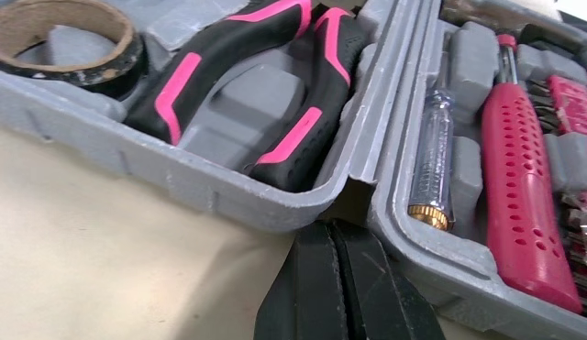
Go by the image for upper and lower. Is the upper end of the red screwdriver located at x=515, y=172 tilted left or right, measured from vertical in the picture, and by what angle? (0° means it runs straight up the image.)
left by 6°

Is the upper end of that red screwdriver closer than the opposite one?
no

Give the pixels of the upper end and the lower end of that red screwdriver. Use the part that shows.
x=501, y=34 and x=529, y=310

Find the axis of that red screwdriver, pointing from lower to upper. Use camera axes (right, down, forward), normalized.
(0.32, -0.66, 0.68)

